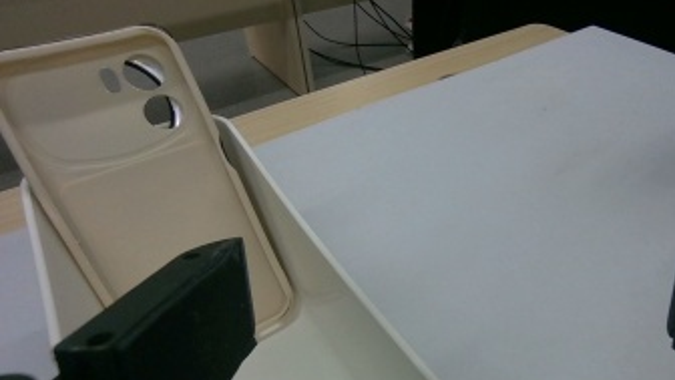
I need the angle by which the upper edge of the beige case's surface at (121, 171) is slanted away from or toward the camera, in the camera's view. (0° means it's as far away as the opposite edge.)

Away by 5 degrees

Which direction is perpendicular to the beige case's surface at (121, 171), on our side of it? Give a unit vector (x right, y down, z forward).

(0.32, -0.06, -0.95)

